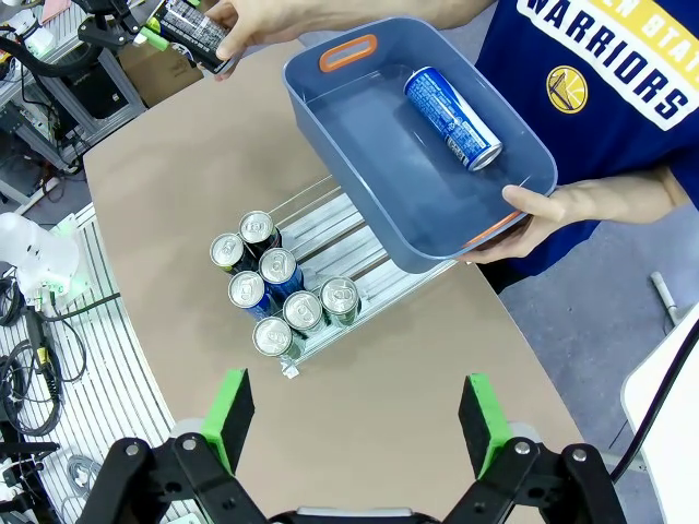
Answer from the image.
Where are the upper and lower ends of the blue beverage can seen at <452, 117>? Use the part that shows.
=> <414, 72> and <488, 164>
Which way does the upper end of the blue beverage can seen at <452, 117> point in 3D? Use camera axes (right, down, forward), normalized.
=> x=-0.53, y=-0.83, z=0.18
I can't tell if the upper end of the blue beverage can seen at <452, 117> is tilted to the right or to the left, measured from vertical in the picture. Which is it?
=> Left.
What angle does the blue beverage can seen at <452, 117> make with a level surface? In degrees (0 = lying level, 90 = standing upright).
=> 5°.
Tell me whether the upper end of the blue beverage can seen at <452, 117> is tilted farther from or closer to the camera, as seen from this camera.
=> Farther.
